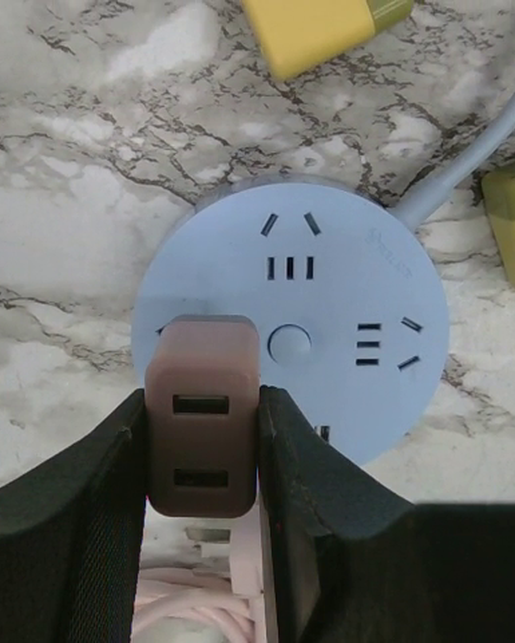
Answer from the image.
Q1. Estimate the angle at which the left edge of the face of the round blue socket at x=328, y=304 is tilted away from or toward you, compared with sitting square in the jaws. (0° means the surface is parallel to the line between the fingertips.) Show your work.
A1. Normal (right, down, forward): (0.04, 0.30, -0.95)
Line between the fingertips: (1.00, 0.00, 0.05)
Result: 0°

